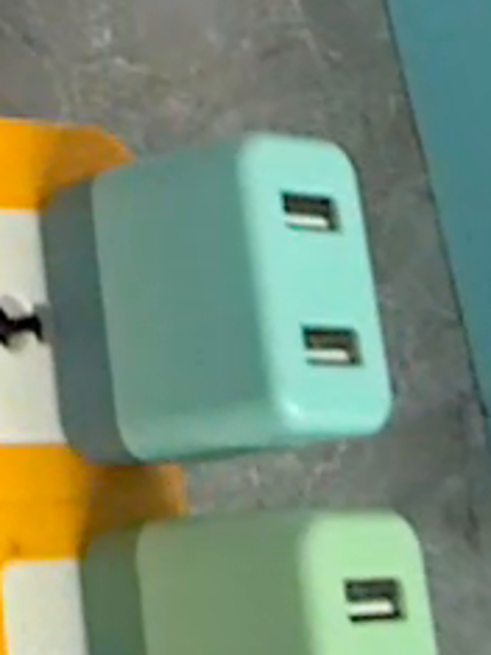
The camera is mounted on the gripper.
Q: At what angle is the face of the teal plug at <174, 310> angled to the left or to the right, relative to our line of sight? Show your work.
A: Normal (right, down, forward): (-0.65, 0.00, -0.76)
Result: 43 deg left.
